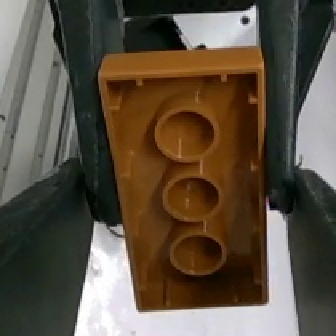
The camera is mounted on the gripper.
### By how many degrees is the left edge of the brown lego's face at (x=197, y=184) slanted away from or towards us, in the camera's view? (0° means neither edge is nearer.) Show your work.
Normal (right, down, forward): x=-0.06, y=0.51, z=-0.86
Result: Away by 1 deg

